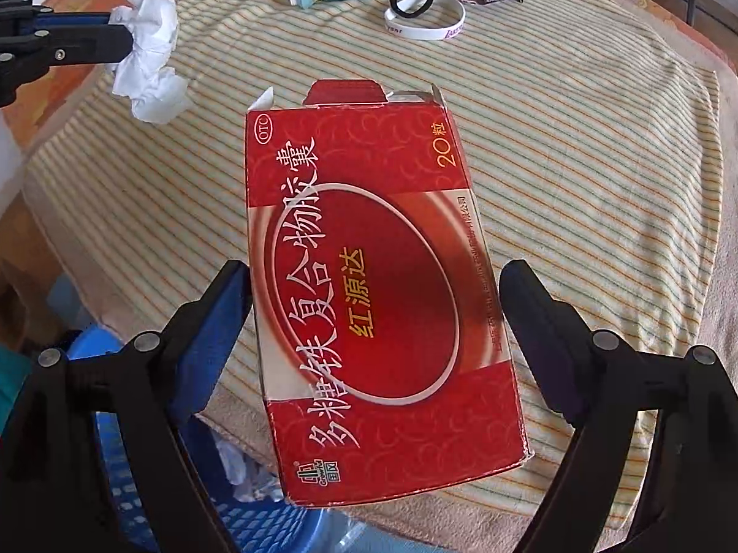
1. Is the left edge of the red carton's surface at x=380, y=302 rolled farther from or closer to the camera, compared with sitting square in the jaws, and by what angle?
6 degrees closer to the camera.
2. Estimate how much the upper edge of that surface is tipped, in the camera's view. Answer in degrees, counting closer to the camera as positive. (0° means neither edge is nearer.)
-7
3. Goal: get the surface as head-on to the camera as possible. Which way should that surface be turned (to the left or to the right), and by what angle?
Turn it 7 degrees to the left.
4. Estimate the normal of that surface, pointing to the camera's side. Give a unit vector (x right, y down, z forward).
x=0.09, y=-0.19, z=-0.98
